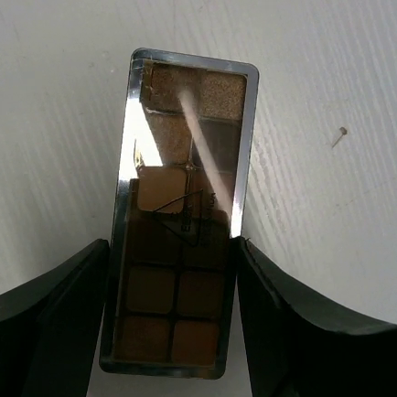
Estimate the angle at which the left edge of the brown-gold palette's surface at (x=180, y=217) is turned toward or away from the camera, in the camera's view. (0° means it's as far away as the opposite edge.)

Toward by 3 degrees.

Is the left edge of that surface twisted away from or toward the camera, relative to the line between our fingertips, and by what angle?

Toward by 4 degrees.

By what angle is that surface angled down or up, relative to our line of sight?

Down by 3 degrees.

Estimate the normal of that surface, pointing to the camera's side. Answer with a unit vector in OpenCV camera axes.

x=0.10, y=0.01, z=-1.00

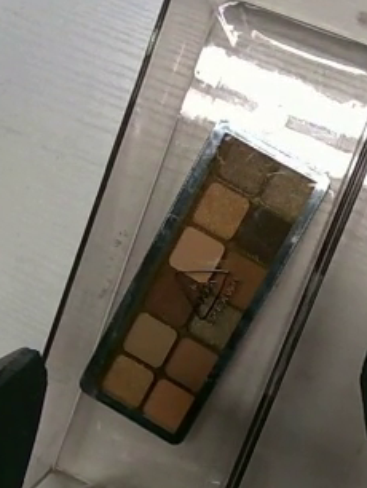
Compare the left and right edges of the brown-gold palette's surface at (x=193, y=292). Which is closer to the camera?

Right.

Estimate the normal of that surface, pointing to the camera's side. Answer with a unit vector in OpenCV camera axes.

x=-0.21, y=0.03, z=-0.98

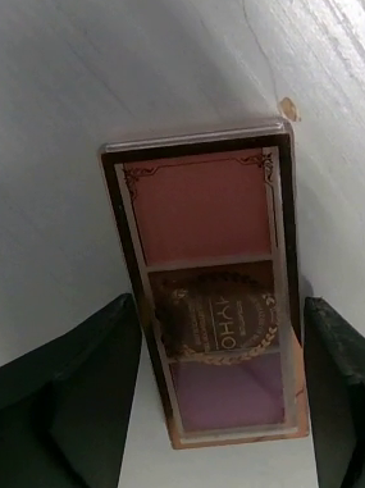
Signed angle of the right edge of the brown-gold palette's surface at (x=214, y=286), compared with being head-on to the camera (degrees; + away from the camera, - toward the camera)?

0

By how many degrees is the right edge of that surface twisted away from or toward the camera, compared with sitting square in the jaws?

Away by 3 degrees.

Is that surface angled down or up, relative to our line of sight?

Down.

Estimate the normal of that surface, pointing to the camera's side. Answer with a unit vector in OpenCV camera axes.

x=-0.06, y=0.46, z=-0.89

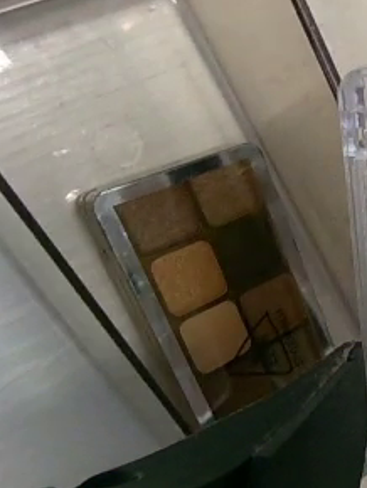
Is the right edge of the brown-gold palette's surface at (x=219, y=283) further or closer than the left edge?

Further.

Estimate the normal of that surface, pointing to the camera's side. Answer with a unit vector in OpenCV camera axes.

x=0.33, y=0.06, z=-0.94

